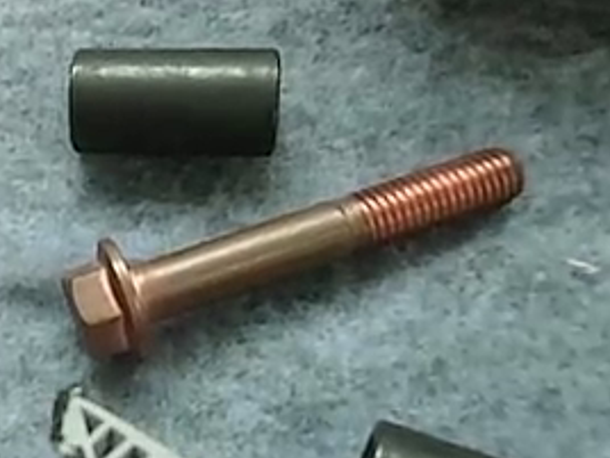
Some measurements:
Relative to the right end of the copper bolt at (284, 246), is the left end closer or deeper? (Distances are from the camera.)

closer

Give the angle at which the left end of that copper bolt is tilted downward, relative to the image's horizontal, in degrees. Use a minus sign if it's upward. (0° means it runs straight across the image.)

19

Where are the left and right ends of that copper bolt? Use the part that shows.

(74, 318) and (520, 165)

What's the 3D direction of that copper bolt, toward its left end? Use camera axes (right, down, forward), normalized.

x=-0.89, y=0.31, z=-0.34

